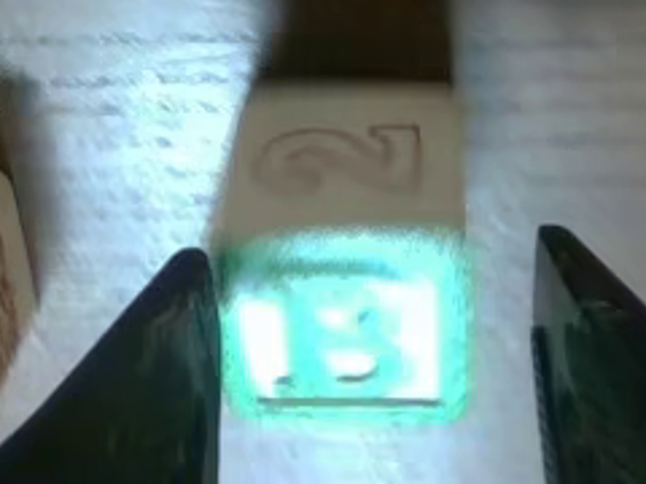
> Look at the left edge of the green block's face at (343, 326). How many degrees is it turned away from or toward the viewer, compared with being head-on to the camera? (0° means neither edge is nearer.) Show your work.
Normal (right, down, forward): x=-0.04, y=0.54, z=-0.84
Result: 1° away from the viewer
